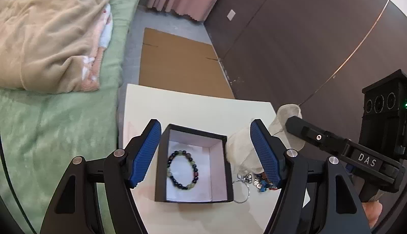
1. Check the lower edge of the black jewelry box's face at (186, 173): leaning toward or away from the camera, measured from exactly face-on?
Toward the camera
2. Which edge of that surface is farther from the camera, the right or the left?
The right edge
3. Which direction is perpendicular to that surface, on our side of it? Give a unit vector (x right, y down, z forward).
x=0.48, y=-0.48, z=-0.74
